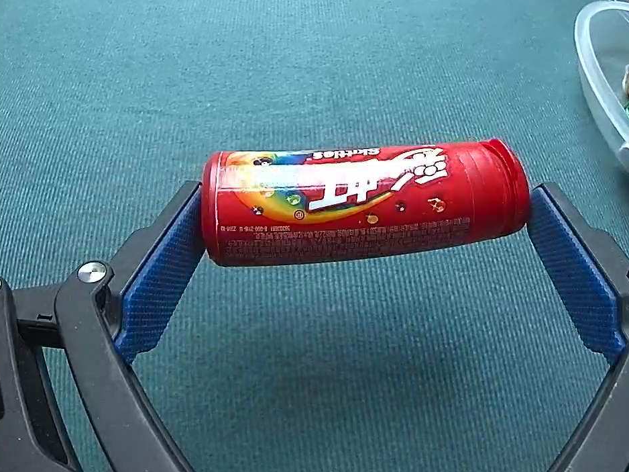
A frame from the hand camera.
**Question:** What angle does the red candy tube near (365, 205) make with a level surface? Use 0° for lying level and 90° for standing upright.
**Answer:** 3°

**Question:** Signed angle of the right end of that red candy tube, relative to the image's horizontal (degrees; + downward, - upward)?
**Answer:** -4

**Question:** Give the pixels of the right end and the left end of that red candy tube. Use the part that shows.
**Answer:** (528, 185) and (201, 210)

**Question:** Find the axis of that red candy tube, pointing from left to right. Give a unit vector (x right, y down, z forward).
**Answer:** (1.00, -0.07, 0.06)

